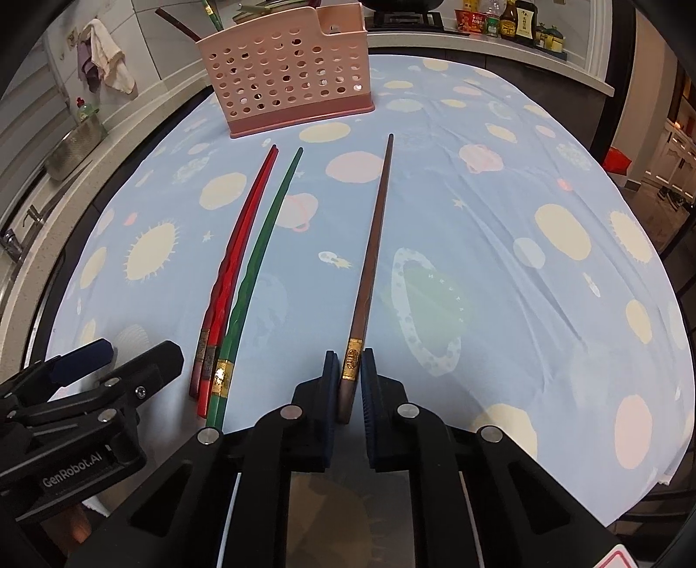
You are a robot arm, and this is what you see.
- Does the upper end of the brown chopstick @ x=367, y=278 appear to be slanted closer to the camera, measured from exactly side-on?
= No
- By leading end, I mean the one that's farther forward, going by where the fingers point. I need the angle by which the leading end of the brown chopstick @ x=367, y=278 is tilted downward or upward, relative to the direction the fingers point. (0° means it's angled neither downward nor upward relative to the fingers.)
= Up by 46 degrees
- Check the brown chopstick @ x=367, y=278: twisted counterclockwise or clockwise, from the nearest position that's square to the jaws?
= CW
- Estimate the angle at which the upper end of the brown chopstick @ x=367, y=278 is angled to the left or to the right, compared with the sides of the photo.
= Right by 10 degrees
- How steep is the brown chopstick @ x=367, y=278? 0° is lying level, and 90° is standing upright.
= 0 degrees
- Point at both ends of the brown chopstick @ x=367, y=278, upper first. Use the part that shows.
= x=391, y=133 and x=340, y=424
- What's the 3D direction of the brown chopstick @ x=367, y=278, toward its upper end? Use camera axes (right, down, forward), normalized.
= x=0.19, y=-0.85, z=0.50
